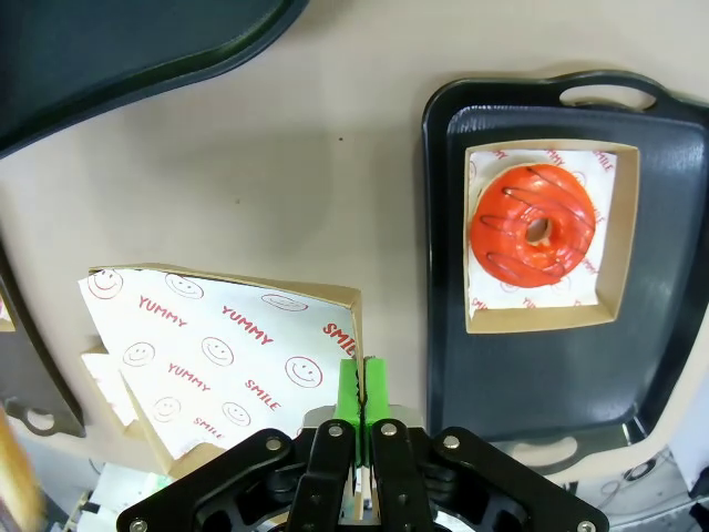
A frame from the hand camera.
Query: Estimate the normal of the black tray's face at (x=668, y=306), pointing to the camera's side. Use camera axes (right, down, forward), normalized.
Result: x=-0.07, y=0.45, z=-0.89
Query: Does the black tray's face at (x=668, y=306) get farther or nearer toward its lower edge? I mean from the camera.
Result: Farther
